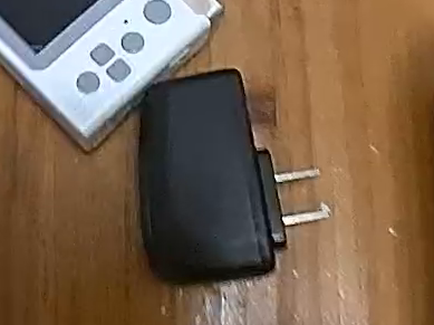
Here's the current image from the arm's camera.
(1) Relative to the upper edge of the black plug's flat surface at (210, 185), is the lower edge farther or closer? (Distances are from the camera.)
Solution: Closer.
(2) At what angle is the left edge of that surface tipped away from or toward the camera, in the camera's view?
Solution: 2 deg toward.
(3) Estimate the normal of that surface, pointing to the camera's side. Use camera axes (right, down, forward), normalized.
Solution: x=0.04, y=-0.23, z=-0.97
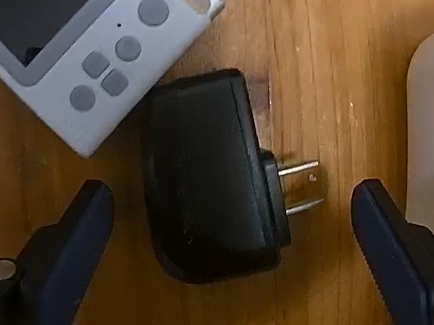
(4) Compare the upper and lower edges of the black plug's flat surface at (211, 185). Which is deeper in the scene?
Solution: Lower.
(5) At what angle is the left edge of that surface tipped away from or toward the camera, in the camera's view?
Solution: 6 deg toward.
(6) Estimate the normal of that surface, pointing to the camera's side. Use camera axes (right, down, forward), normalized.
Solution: x=0.11, y=0.11, z=-0.99
